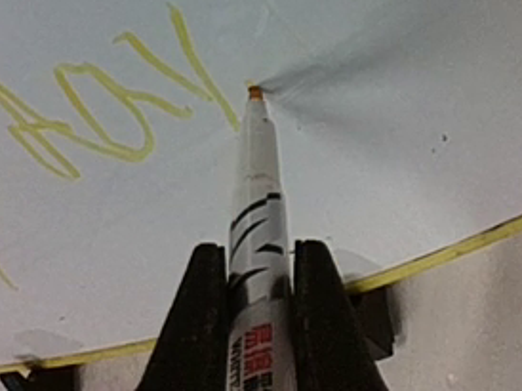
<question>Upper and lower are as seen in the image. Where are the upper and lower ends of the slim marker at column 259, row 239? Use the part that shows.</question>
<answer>column 260, row 88 and column 258, row 390</answer>
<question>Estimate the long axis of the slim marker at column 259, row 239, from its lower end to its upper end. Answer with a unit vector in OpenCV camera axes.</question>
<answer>x=0.00, y=-0.54, z=0.84</answer>
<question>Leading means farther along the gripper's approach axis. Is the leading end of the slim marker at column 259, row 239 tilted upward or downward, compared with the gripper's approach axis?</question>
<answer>Down</answer>
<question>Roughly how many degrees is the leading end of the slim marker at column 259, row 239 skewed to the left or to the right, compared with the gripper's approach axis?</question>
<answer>0°</answer>
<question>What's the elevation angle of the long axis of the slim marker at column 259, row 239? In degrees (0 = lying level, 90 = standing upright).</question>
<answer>31°</answer>
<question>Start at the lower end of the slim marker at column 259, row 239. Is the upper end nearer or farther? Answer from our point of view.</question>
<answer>Farther</answer>
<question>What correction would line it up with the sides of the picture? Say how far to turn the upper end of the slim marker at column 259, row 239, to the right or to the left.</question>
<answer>0°</answer>
